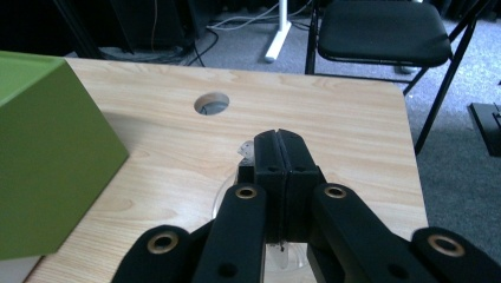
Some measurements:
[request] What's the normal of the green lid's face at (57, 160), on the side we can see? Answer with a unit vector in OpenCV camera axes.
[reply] x=0.96, y=0.15, z=-0.24
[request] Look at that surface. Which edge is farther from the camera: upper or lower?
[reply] Lower.
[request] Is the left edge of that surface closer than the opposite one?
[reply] Yes.
